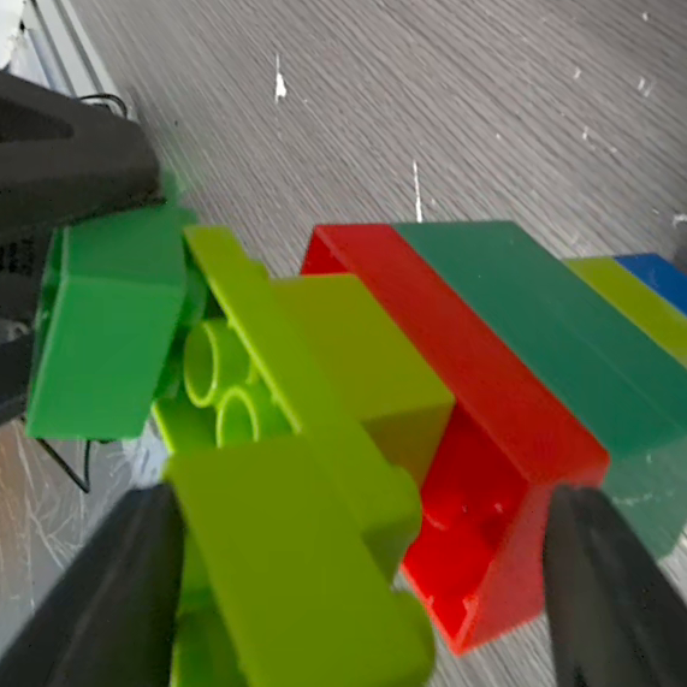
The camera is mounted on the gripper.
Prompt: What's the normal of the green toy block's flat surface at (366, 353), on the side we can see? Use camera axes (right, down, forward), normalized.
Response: (0.27, -0.79, -0.54)

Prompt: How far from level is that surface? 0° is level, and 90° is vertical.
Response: 89 deg

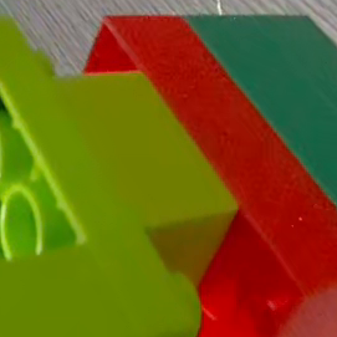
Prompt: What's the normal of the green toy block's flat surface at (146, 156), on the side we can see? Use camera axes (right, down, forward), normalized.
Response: (0.33, -0.68, -0.65)

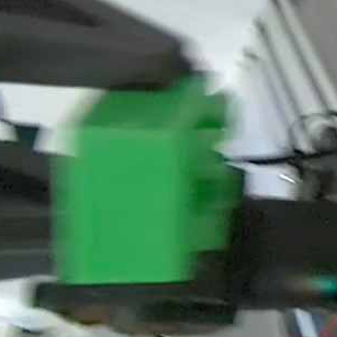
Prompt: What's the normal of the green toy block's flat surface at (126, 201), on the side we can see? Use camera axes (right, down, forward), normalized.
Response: (-0.25, 0.43, -0.87)

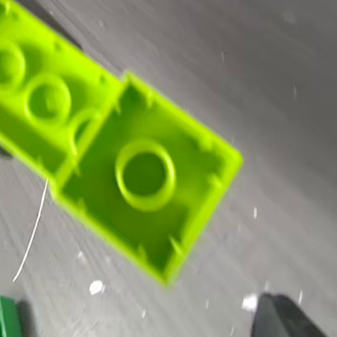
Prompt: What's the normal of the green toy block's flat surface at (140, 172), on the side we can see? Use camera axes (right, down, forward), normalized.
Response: (0.15, 0.11, -0.98)

